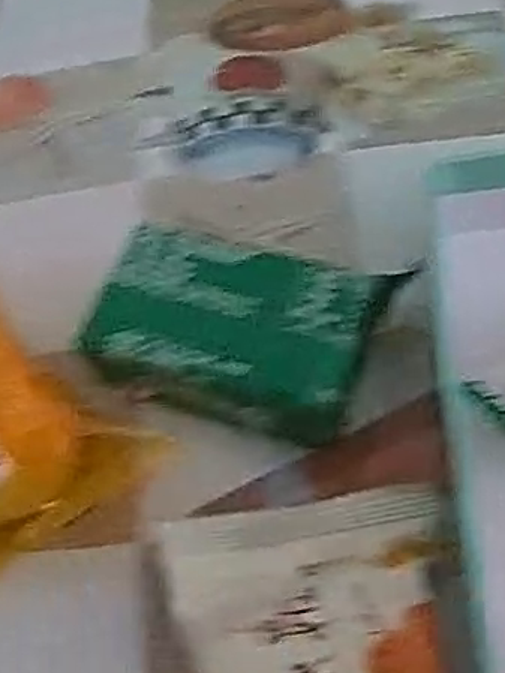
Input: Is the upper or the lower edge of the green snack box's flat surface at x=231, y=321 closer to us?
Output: lower
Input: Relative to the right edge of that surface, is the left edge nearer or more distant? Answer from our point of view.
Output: more distant
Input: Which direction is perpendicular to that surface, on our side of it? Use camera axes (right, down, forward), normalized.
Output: (-0.15, -0.48, -0.86)
